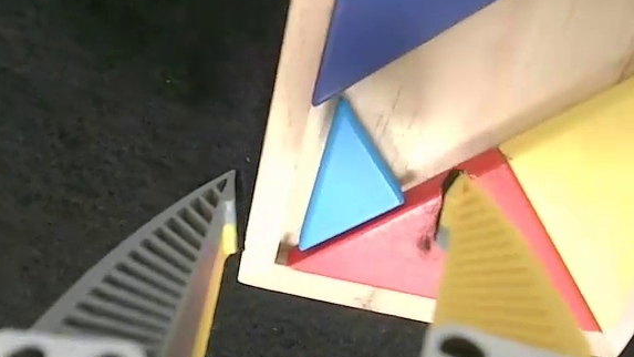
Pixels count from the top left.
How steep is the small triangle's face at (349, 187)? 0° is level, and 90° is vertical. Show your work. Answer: Normal (right, down, forward): [-0.03, 0.53, -0.84]
Up: [-0.01, 0.52, -0.86]
Result: 2 deg
